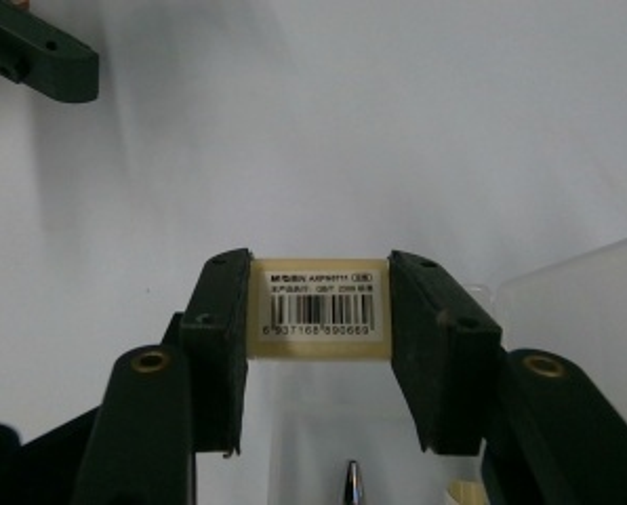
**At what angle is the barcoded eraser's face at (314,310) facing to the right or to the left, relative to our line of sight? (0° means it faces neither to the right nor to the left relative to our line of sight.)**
4° right

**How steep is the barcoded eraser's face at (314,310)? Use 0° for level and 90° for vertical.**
8°

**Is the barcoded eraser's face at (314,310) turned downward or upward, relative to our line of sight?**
up

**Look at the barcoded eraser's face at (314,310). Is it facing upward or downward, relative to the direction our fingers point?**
up

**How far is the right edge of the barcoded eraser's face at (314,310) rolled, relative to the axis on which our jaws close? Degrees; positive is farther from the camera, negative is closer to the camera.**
-1

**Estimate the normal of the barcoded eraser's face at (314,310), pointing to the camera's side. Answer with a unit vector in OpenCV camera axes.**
[0.07, -0.28, -0.96]

